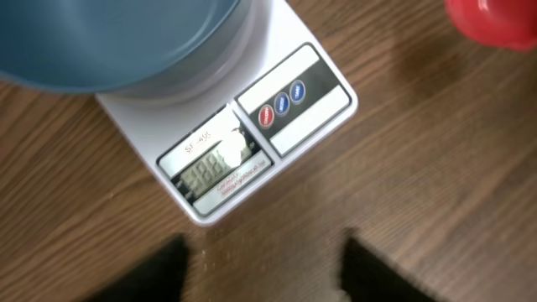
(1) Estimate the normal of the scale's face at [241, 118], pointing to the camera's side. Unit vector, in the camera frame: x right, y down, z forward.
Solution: [0.03, 0.06, -1.00]
